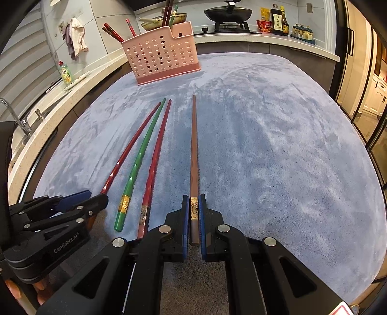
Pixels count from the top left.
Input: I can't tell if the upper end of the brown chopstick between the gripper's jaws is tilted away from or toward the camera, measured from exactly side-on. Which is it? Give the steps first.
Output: Ends: upper (194,94); lower (194,244)
Axis, lower to upper (right, down, forward): (0.00, -0.72, 0.69)
Result: away
